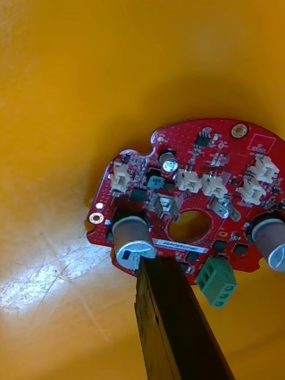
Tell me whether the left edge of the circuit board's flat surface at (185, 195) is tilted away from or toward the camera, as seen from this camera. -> Toward the camera
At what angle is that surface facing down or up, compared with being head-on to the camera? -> 40° down
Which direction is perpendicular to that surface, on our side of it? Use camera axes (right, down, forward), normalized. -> x=0.20, y=0.60, z=-0.77
